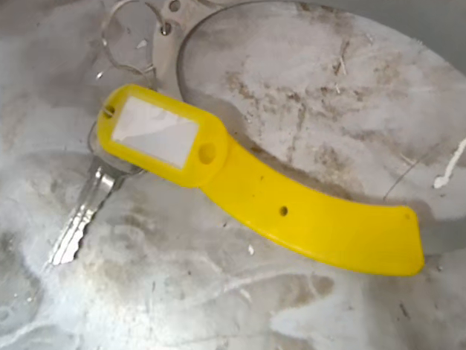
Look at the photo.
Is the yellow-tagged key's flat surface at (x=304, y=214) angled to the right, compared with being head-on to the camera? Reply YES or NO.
NO
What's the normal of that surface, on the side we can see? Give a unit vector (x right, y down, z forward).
(-0.38, -0.18, -0.91)
